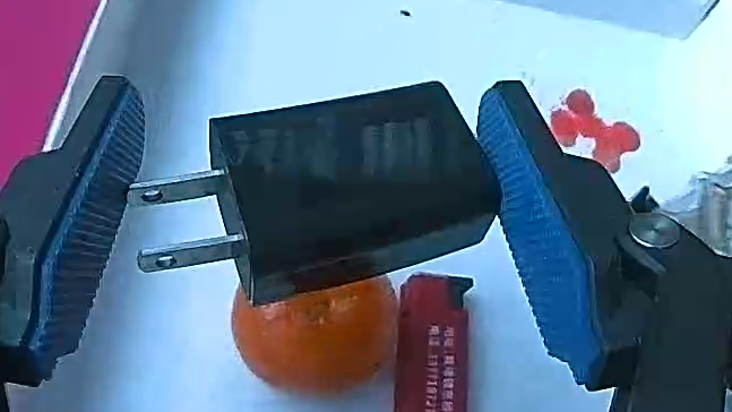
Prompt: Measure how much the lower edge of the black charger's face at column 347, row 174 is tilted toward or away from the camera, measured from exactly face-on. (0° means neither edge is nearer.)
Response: 25 degrees toward

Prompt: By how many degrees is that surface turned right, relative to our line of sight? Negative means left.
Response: 9

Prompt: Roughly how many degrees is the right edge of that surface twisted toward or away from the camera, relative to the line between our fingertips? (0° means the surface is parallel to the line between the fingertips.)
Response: 5 degrees away

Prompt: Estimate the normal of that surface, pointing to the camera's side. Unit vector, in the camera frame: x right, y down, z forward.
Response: (0.17, -0.38, -0.91)

